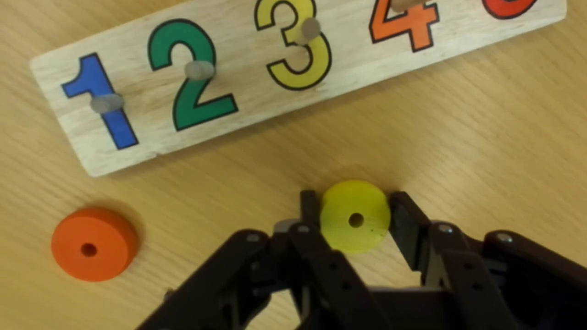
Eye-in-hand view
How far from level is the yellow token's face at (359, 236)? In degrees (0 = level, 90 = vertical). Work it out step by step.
Normal (right, down, forward): (0.05, 0.20, -0.98)
Up: (0.04, 0.27, -0.96)
Result: 4 degrees

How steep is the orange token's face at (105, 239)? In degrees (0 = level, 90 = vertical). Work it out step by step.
Normal (right, down, forward): (0.06, 0.26, -0.96)
Up: (0.04, 0.27, -0.96)
Result: 1 degree

